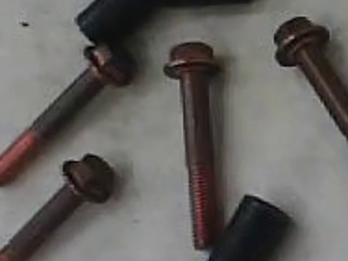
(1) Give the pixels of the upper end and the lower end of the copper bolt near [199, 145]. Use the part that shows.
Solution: [189, 42] and [208, 248]
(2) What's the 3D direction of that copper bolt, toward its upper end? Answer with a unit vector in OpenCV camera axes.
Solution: [-0.08, -0.96, 0.26]
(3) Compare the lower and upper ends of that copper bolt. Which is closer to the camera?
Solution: Lower.
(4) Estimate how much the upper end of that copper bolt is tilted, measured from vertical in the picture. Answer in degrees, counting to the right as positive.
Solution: -5
